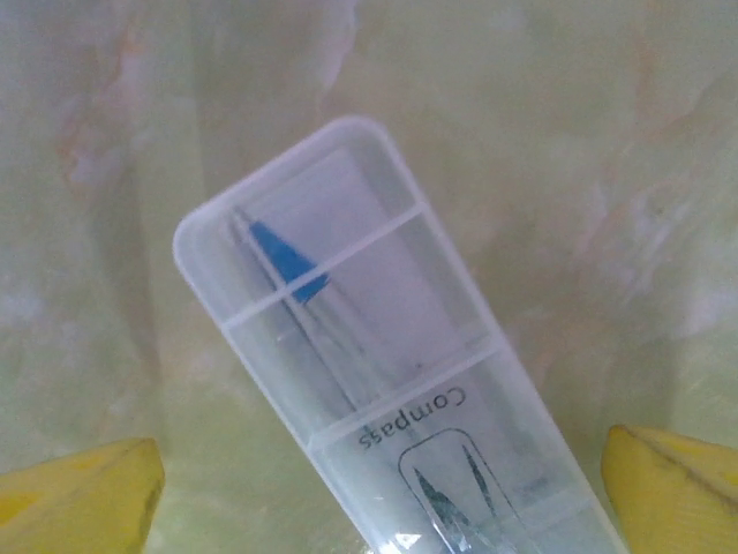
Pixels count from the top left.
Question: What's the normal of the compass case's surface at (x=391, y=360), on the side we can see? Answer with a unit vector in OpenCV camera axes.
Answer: [-0.02, 0.16, -0.99]

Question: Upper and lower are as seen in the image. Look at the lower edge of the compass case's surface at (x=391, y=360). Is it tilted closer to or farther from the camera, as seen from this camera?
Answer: farther

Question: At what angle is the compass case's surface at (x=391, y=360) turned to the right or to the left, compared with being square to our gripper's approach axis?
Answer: left by 1°

